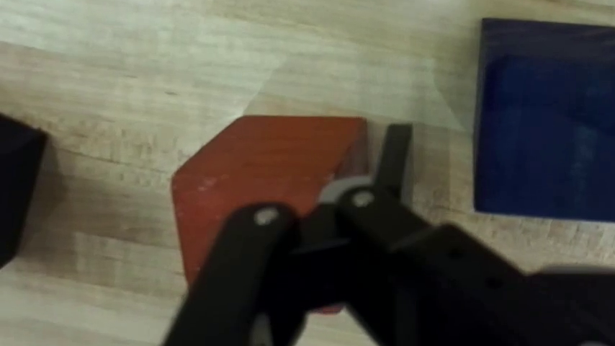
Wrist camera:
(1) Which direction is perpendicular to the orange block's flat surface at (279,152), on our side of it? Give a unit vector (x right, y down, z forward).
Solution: x=-0.07, y=-0.90, z=-0.43
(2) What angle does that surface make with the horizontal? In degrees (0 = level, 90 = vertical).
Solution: 89°
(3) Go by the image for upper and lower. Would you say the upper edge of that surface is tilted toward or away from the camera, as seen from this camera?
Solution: away
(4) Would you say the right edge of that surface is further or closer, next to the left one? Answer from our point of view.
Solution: closer
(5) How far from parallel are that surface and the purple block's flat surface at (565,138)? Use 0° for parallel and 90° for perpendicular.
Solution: 90°
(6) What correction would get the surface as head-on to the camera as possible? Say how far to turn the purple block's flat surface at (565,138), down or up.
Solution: turn it 23° up
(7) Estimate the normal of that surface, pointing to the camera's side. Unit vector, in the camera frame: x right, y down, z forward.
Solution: x=-0.30, y=0.44, z=-0.85
